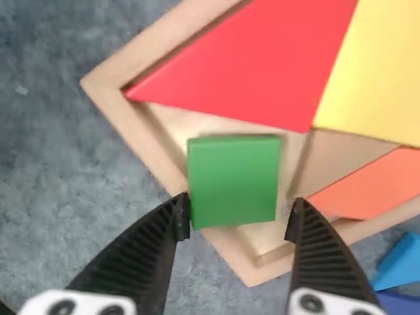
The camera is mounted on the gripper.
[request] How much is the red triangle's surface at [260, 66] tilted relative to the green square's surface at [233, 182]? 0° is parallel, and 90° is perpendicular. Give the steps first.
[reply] Normal (right, down, forward): (-0.04, 0.43, -0.90)
Other normal: (0.05, 0.39, -0.92)
Result: 6°.
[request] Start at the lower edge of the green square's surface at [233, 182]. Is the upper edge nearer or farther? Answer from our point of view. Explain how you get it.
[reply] Normal (right, down, forward): (0.05, 0.39, -0.92)
Result: Nearer.
